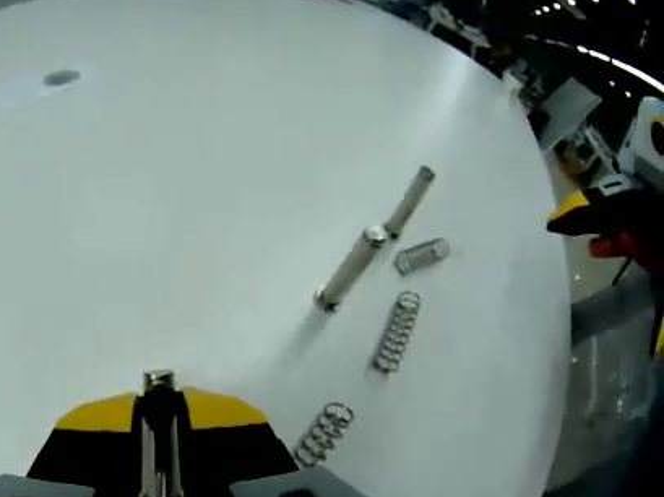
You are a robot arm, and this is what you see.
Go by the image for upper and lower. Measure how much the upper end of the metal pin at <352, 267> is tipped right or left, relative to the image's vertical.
36 degrees right

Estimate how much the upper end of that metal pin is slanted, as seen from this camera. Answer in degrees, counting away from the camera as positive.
-44

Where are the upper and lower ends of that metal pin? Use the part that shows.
<381, 225> and <321, 307>

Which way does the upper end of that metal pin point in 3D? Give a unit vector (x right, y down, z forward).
(0.40, -0.62, -0.67)

